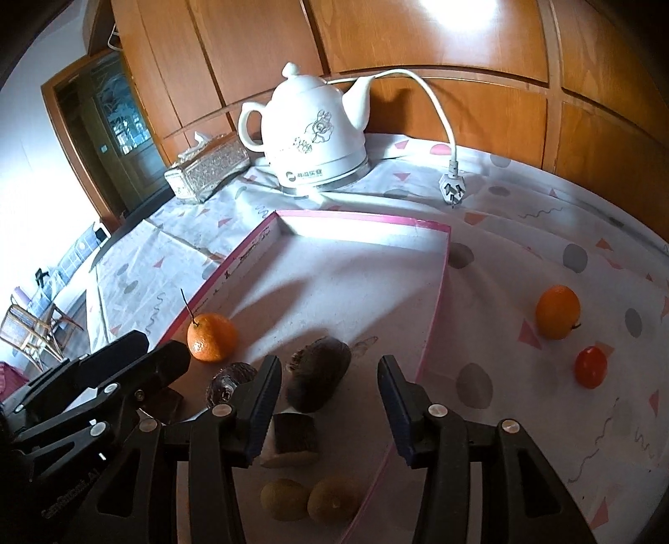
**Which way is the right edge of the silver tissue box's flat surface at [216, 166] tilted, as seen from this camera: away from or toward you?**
Away from me.

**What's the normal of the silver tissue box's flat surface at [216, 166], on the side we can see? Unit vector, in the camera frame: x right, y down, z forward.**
[0.81, 0.27, -0.52]

